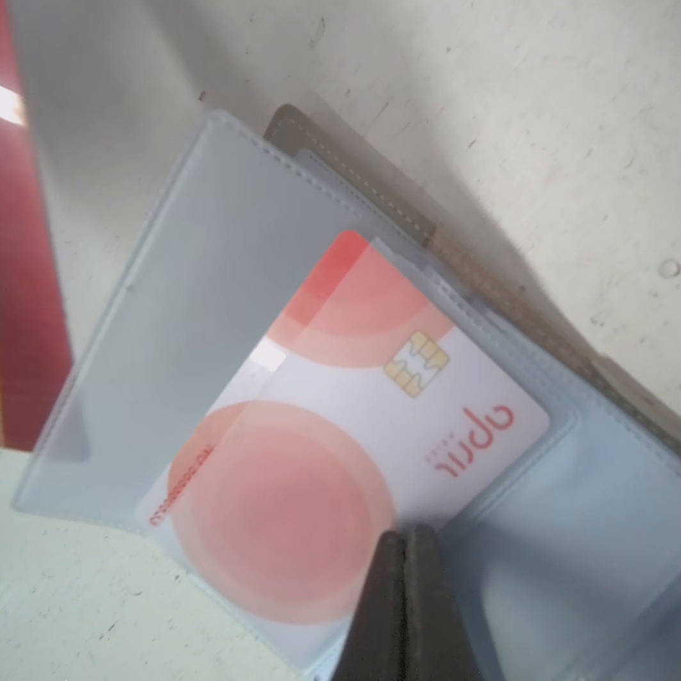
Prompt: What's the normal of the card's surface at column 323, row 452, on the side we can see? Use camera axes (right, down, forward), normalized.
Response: x=-0.33, y=0.24, z=-0.91

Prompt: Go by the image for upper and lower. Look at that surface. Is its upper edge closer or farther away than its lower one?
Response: Closer

